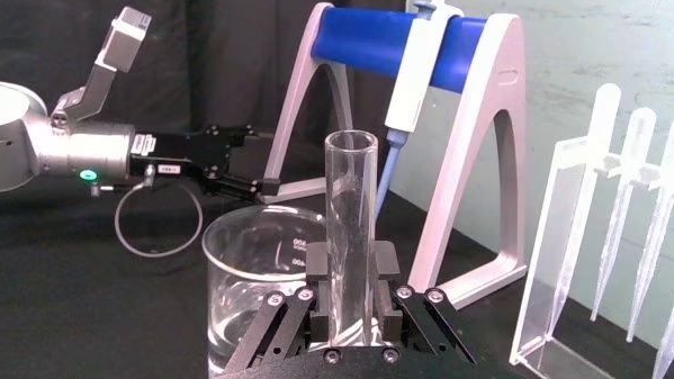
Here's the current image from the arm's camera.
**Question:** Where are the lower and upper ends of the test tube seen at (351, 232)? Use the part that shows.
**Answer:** (353, 346) and (350, 130)

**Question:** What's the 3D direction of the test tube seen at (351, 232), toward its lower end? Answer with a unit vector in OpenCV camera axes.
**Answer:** [0.02, 0.92, 0.40]

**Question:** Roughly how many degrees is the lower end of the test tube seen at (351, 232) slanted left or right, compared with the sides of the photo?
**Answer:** 1 degree right.

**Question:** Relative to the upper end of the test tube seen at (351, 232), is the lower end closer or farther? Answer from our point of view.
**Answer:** Farther.

